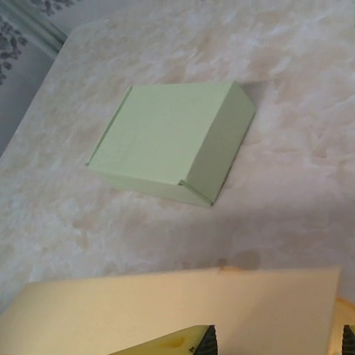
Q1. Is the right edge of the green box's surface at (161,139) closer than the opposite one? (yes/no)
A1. Yes.

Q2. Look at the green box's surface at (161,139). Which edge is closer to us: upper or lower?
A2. The lower edge.

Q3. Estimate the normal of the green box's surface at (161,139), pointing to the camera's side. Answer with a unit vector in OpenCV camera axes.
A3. [-0.64, -0.46, -0.61]

